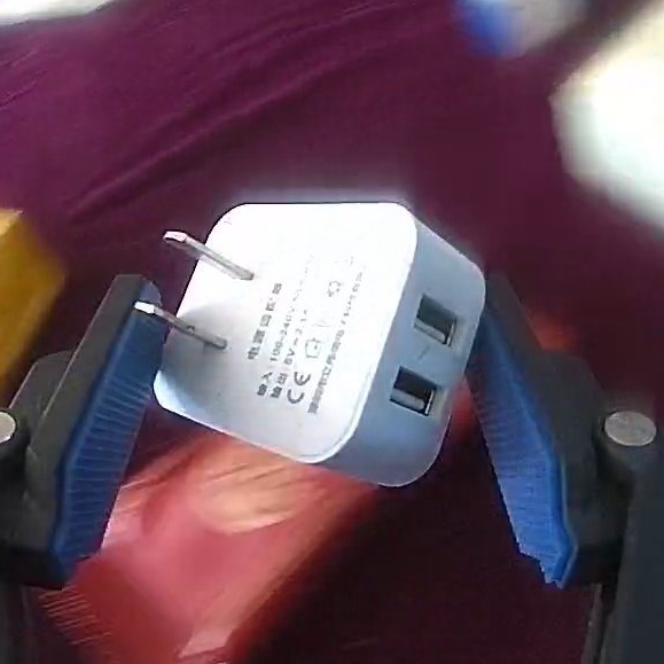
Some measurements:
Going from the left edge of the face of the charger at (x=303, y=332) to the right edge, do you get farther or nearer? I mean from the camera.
Nearer.
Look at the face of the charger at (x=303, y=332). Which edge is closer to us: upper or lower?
The lower edge.
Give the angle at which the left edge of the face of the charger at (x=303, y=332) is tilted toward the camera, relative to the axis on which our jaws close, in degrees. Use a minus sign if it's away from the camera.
-33
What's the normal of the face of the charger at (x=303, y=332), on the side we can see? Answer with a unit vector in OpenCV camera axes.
(-0.52, -0.24, -0.82)
